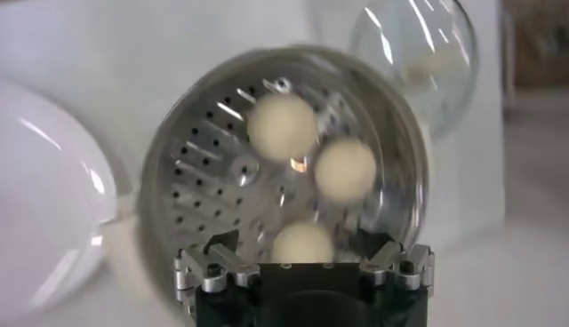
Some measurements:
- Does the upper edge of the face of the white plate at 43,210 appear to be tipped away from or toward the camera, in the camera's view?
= toward the camera
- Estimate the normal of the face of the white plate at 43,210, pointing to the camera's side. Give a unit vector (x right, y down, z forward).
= (0.28, 0.14, -0.95)
